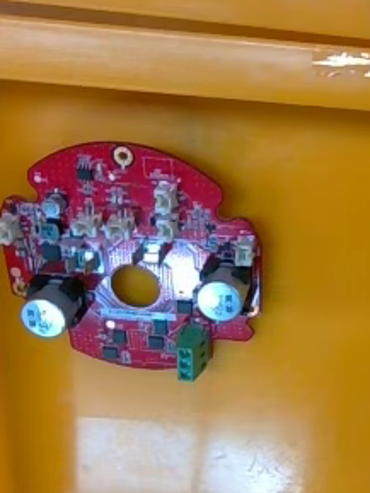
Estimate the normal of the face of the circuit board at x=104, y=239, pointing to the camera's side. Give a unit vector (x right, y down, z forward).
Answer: x=-0.24, y=0.44, z=-0.87
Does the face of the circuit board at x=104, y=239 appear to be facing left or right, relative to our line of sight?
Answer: left
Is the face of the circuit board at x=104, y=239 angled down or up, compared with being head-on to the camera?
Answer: down
